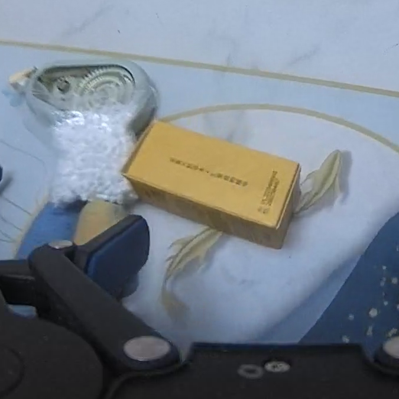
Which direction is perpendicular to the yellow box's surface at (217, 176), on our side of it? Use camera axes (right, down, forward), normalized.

x=-0.19, y=-0.37, z=-0.91

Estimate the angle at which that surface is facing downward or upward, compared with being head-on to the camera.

upward by 25°

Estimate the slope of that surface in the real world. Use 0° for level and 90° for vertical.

1°

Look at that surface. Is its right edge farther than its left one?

no

